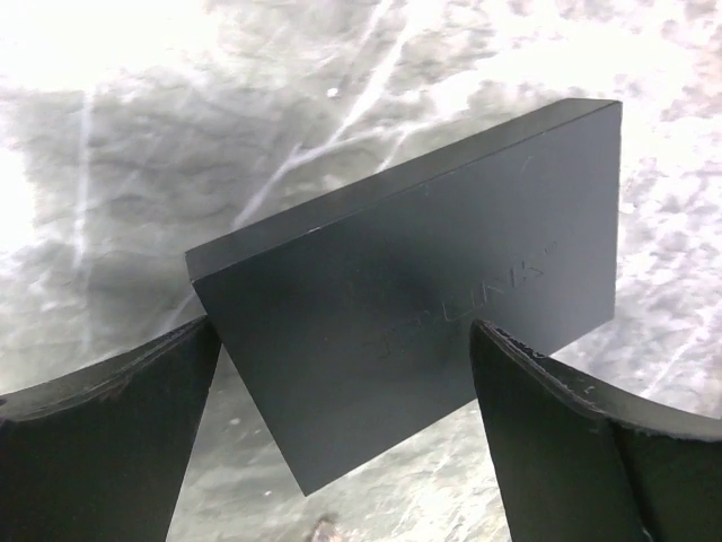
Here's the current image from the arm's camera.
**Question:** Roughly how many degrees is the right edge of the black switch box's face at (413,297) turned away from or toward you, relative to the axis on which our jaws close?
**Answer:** Away by 24°

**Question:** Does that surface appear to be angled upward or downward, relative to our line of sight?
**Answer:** Down

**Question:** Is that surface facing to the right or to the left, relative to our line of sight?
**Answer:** Right

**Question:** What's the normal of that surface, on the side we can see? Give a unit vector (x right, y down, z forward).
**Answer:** [0.40, 0.35, -0.85]

